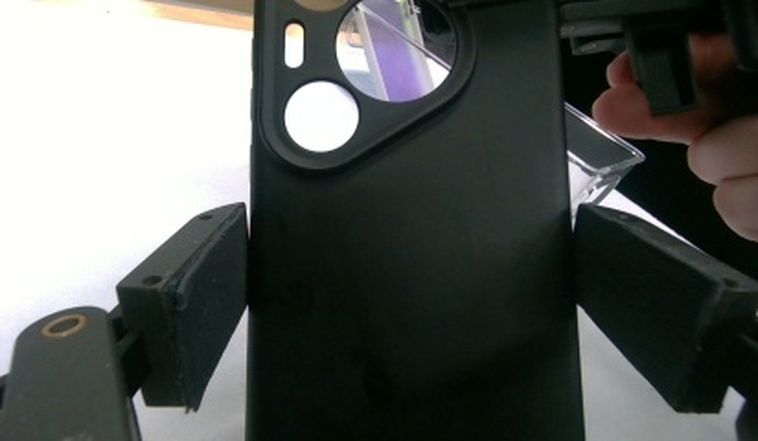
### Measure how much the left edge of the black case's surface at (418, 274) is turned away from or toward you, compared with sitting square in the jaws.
away by 3 deg

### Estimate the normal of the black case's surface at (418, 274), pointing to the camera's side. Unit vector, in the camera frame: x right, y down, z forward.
x=-0.02, y=-0.21, z=-0.98

